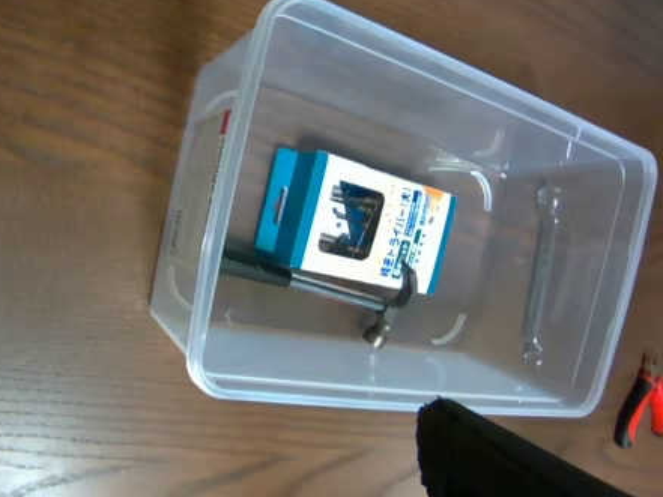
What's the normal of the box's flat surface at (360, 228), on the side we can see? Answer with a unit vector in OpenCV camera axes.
x=0.59, y=0.14, z=-0.80
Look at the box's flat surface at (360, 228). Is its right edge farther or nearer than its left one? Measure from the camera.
Farther
